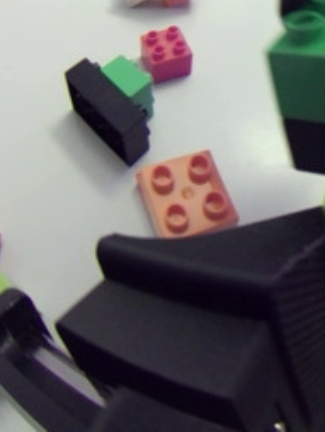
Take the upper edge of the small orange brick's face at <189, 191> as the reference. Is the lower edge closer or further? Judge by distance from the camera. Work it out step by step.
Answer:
Normal (right, down, forward): (-0.02, -0.38, -0.93)
Result: closer
